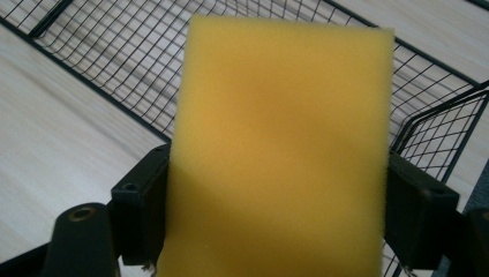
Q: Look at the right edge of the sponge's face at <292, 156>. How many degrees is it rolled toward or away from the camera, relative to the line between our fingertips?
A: Toward by 4 degrees.
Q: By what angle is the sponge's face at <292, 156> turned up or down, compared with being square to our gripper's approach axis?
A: Up by 20 degrees.
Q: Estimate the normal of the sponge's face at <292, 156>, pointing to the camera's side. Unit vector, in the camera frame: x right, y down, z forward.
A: x=-0.05, y=-0.04, z=-1.00
